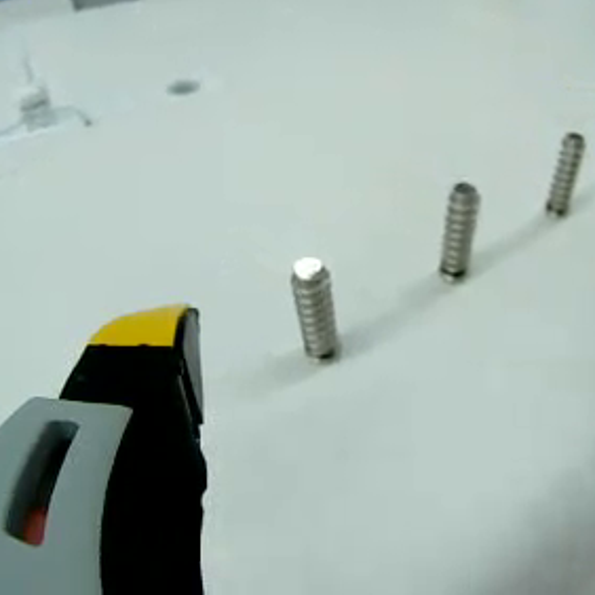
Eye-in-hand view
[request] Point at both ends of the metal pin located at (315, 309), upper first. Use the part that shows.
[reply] (306, 258) and (324, 359)
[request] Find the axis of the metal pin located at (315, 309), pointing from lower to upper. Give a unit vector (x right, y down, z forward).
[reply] x=-0.12, y=-0.66, z=-0.74
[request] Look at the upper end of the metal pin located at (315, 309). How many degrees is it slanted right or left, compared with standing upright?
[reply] 0°.
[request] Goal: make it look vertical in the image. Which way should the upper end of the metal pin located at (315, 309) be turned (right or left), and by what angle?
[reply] Turn it right by 10°.
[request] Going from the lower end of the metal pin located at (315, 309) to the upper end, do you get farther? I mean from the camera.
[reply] No.
